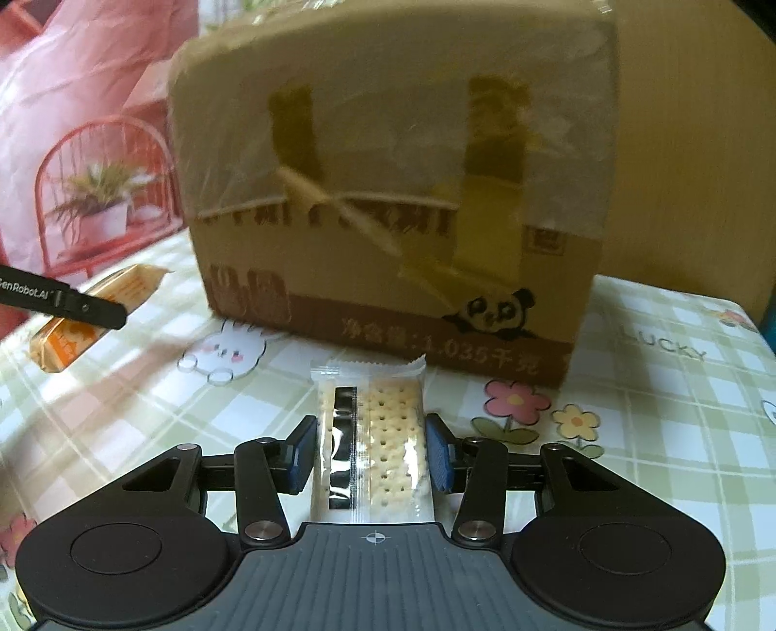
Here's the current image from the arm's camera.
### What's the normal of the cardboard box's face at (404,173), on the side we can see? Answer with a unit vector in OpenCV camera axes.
x=-0.34, y=0.50, z=-0.79

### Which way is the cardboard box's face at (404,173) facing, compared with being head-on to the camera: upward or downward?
Down.

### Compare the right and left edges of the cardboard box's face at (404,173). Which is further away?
Left.

